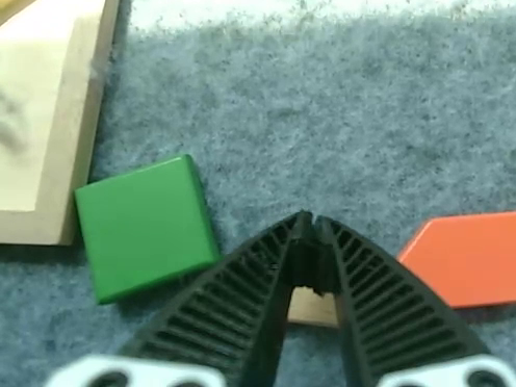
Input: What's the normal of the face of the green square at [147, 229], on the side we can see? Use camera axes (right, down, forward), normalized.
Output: (-0.20, -0.15, -0.97)
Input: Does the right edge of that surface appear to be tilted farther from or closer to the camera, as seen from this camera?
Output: Closer.
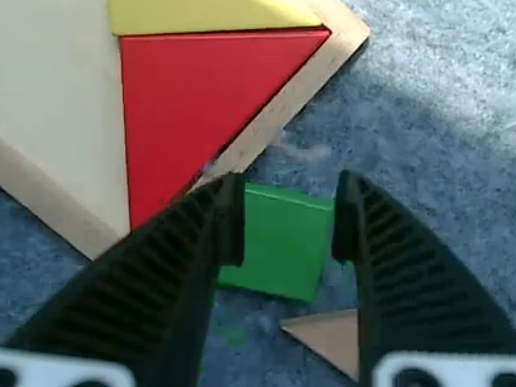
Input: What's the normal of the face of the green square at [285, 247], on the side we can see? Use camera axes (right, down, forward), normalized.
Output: (0.00, 0.21, -0.98)
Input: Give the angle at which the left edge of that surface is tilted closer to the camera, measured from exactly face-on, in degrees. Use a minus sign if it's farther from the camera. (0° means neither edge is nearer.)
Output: 3
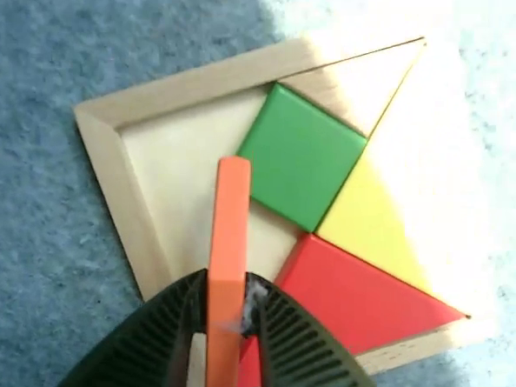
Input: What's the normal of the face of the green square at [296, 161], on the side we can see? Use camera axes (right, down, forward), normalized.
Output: (0.11, 0.15, -0.98)
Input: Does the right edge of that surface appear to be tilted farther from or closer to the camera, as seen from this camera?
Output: Farther.
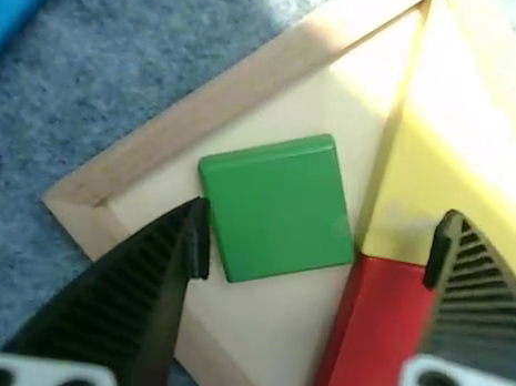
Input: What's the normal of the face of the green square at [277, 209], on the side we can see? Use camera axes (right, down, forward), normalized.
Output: (0.00, 0.41, -0.91)
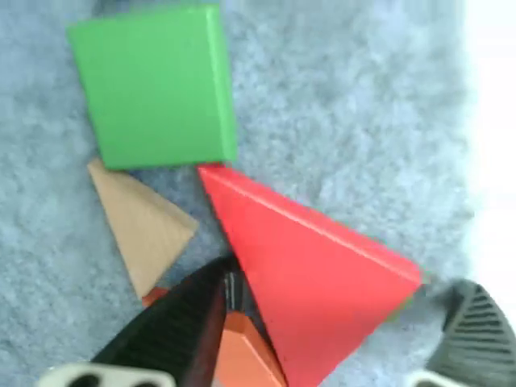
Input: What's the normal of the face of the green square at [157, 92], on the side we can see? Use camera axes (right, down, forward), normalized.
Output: (-0.19, 0.42, -0.88)
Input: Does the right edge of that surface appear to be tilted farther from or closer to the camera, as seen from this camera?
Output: Closer.
